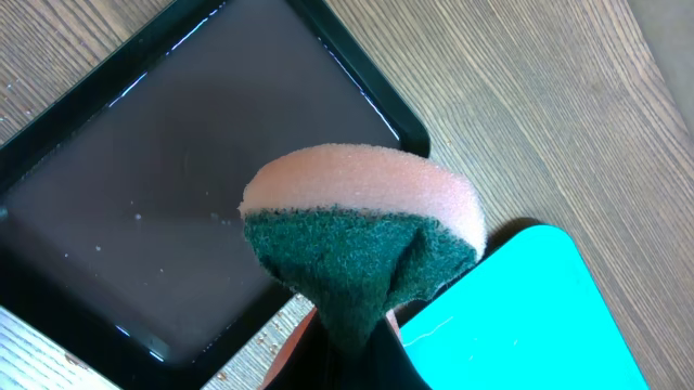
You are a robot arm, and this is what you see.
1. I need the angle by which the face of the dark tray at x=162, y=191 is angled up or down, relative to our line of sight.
6° down
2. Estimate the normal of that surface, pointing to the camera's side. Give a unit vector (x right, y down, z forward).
x=0.25, y=0.12, z=-0.96
